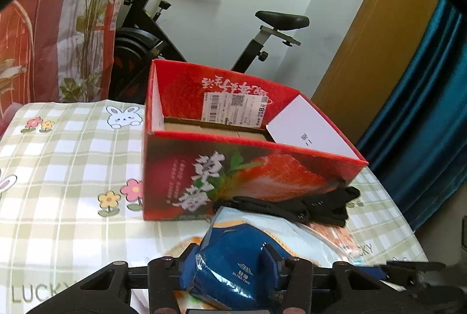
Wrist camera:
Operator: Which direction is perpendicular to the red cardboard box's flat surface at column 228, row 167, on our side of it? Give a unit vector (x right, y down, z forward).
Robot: (0.26, 0.65, -0.71)
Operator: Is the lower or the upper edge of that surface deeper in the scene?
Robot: Lower.
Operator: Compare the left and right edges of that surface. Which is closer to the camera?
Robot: Left.
